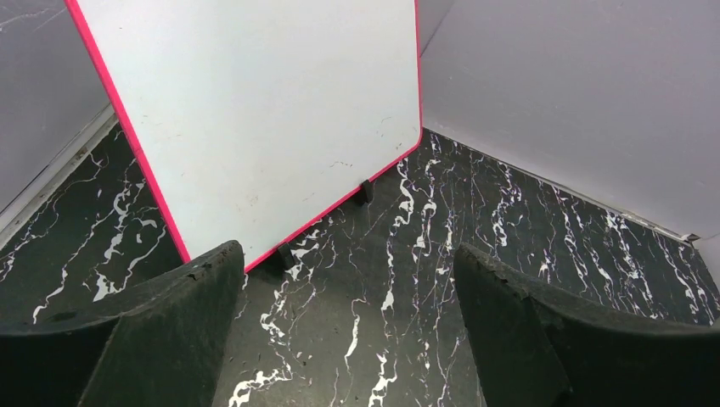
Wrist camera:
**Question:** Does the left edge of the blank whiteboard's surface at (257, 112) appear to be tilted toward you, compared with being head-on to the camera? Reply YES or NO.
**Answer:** YES

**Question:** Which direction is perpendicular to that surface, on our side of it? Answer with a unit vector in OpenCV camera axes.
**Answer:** [0.80, 0.24, -0.56]

